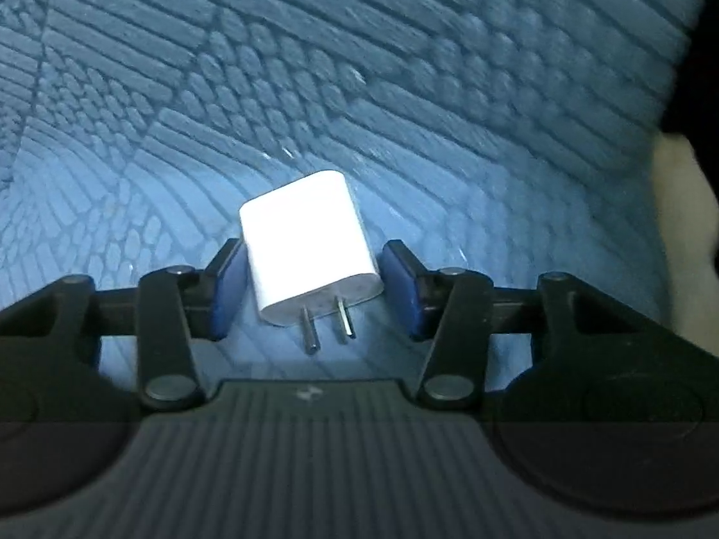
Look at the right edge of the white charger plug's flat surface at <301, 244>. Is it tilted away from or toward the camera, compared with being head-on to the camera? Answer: toward
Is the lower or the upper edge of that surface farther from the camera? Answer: upper
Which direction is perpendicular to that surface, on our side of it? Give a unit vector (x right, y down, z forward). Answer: x=-0.20, y=-0.24, z=-0.95
